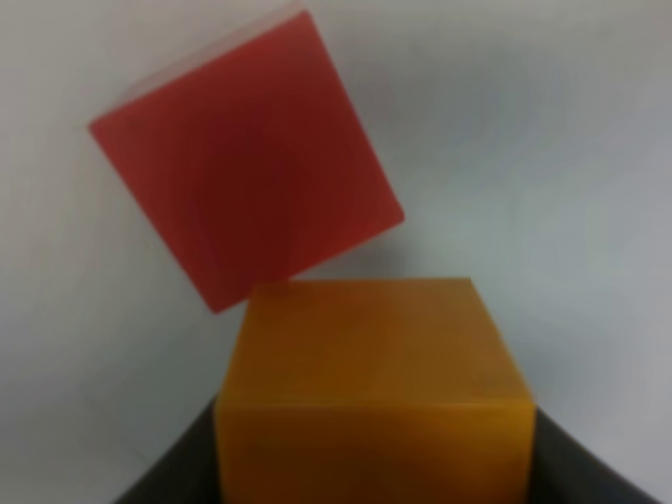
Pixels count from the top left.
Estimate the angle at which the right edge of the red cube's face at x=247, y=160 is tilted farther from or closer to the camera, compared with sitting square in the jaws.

Farther by 7°.

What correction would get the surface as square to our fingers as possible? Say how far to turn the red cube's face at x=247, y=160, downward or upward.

Turn it up by 2°.

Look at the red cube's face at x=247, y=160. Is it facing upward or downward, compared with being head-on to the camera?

Down.

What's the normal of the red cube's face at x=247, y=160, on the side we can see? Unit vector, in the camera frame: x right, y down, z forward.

x=0.14, y=0.40, z=-0.90

